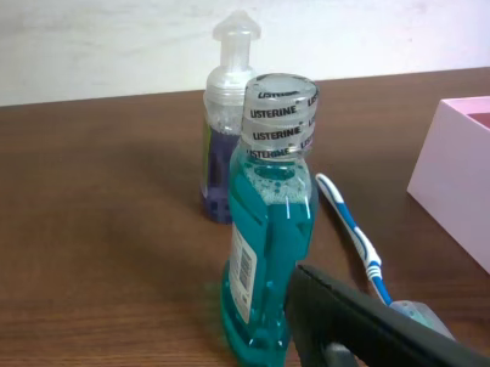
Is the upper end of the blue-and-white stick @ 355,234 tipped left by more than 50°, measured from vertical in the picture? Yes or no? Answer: No
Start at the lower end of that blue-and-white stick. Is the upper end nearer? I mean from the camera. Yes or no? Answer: No
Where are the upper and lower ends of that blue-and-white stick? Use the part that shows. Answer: 321,172 and 394,304
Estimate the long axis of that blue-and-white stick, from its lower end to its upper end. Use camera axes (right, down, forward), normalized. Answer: [-0.13, -0.58, 0.81]
